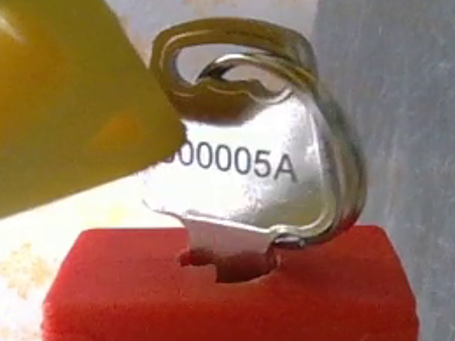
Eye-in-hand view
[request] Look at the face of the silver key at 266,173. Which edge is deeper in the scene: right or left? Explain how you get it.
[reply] Normal (right, down, forward): x=-0.20, y=0.23, z=-0.95
Result: Left
